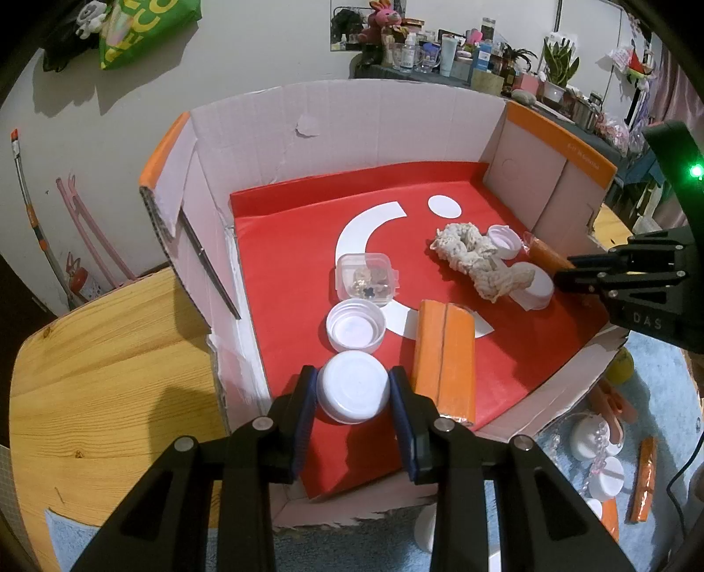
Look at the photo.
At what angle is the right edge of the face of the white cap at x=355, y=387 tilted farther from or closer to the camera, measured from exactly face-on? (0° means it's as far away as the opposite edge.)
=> farther from the camera by 7 degrees
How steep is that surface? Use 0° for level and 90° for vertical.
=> 8 degrees
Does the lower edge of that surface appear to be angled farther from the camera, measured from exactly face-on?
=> no
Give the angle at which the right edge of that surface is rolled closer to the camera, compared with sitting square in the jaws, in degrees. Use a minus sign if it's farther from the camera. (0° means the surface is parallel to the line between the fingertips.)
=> -5
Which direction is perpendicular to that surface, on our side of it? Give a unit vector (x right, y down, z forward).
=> (0.11, -0.64, -0.76)
